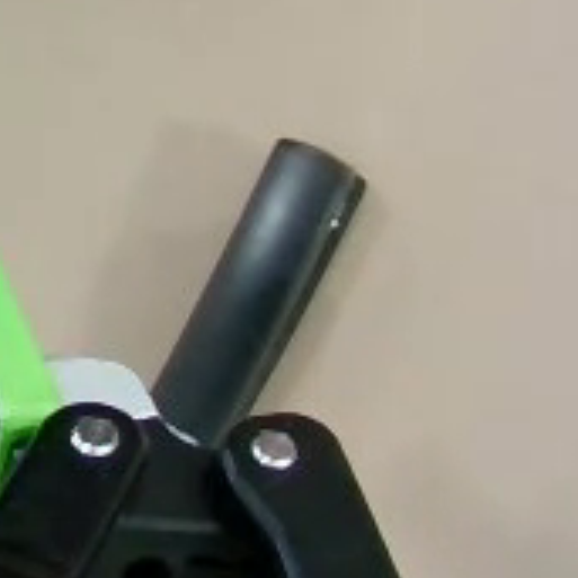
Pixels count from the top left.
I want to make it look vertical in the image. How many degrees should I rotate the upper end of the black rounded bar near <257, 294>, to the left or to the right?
turn it 29° left
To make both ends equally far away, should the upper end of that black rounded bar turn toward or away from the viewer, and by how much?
turn it 2° toward the viewer
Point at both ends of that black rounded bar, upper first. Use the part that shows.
<329, 153> and <178, 430>
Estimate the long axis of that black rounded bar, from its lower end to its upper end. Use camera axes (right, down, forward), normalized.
x=0.47, y=-0.88, z=0.05
